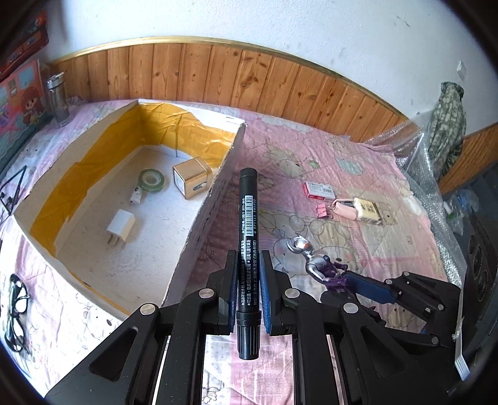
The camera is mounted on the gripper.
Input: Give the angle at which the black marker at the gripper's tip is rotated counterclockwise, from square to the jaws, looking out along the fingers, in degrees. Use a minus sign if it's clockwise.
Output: 0
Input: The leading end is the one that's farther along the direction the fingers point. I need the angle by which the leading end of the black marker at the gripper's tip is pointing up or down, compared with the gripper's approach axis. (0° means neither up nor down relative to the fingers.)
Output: Up by 52°.
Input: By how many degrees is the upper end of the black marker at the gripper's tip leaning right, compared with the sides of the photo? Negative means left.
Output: 0
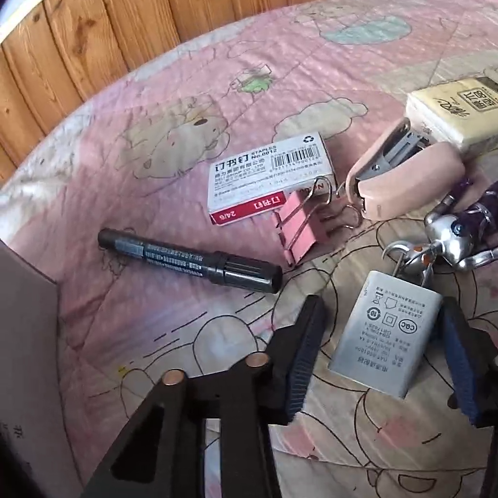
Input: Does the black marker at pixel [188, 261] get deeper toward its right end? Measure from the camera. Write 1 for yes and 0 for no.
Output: 0
